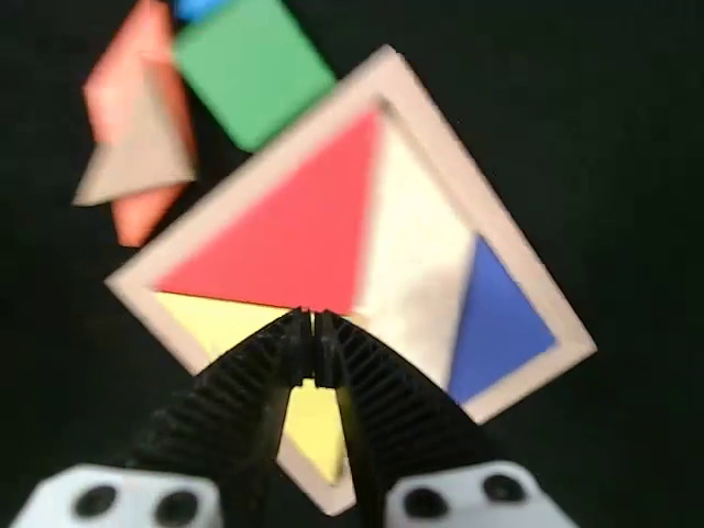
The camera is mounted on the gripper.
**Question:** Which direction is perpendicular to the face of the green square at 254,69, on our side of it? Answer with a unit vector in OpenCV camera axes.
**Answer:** (0.05, 0.36, -0.93)

